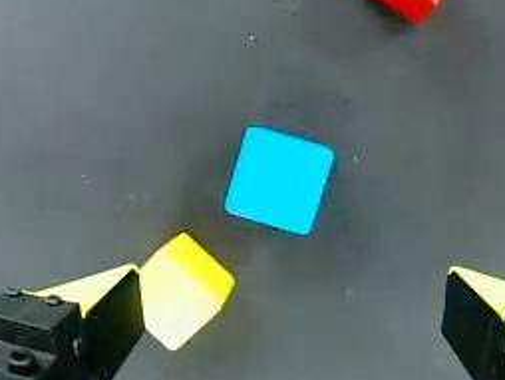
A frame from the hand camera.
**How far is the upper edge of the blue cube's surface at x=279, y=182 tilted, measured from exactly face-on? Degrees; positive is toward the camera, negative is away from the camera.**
3

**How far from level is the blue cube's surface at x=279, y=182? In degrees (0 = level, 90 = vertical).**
4°

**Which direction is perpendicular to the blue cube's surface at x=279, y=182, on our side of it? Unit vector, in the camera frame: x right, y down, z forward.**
[-0.11, 0.08, -0.99]

